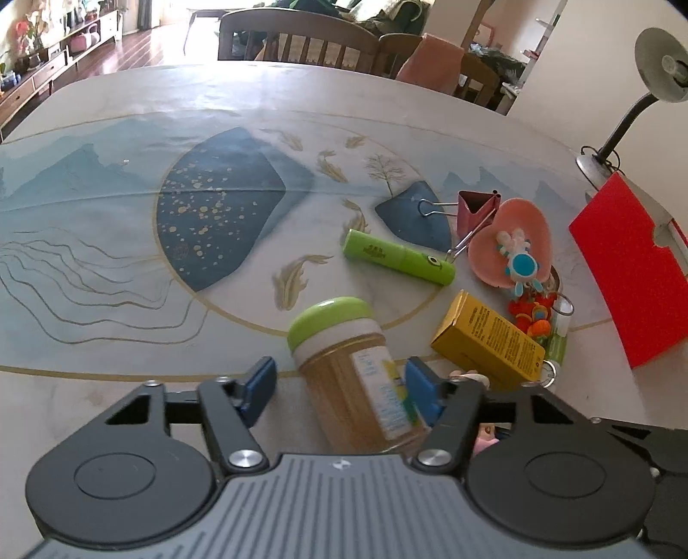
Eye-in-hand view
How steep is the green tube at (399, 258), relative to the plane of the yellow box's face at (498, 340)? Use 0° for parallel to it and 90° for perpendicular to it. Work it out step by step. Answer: Ends: right (454, 277); left (345, 239)
Axis, left to right (right, down, forward): x=0.95, y=0.30, z=0.12
Other normal: x=0.22, y=-0.55, z=-0.81
Result: 3°
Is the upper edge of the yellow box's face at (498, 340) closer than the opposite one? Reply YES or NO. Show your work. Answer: Normal (right, down, forward): x=0.22, y=-0.55, z=-0.81
Result: NO
